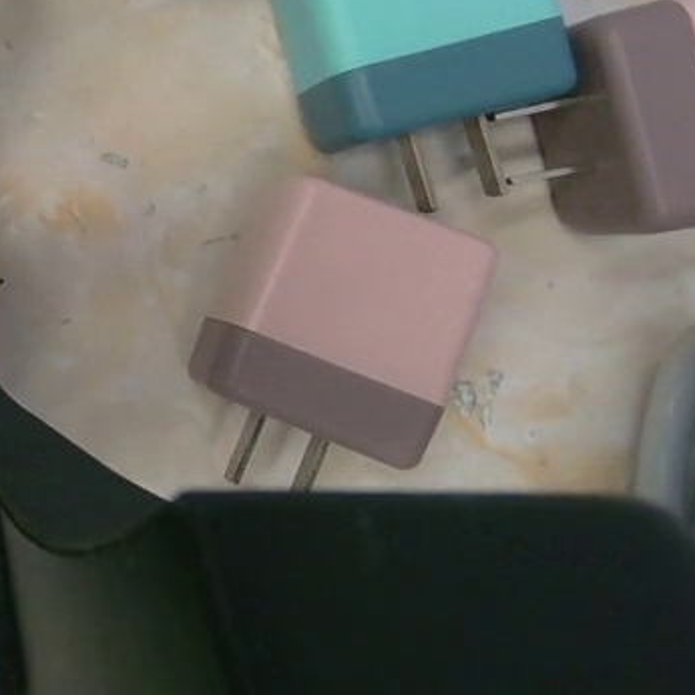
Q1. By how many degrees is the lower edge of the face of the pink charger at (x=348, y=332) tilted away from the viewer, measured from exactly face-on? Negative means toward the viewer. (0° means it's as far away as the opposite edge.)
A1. 0

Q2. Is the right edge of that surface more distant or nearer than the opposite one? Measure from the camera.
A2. More distant

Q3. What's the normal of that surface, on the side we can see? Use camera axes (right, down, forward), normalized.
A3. [0.36, 0.01, -0.93]

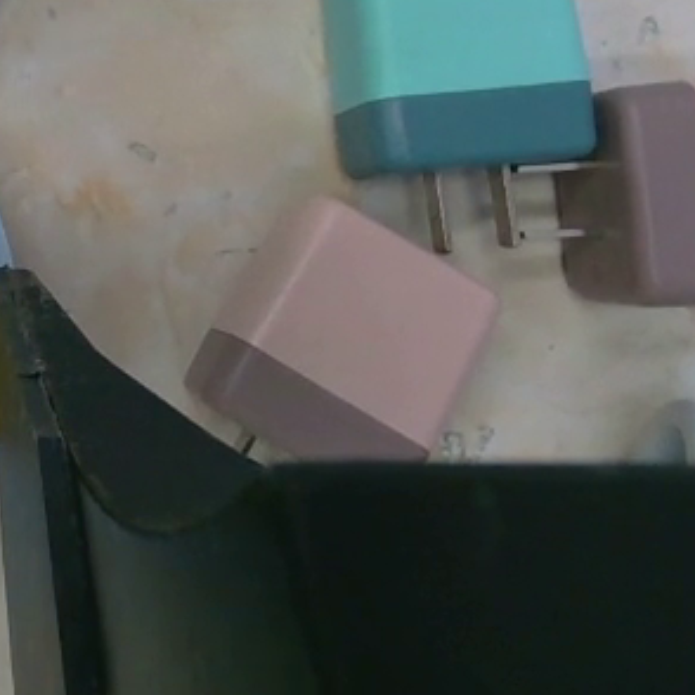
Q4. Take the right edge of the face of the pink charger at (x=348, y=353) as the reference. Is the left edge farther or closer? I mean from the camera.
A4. Closer

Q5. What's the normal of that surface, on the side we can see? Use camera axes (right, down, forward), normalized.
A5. [0.35, 0.01, -0.94]

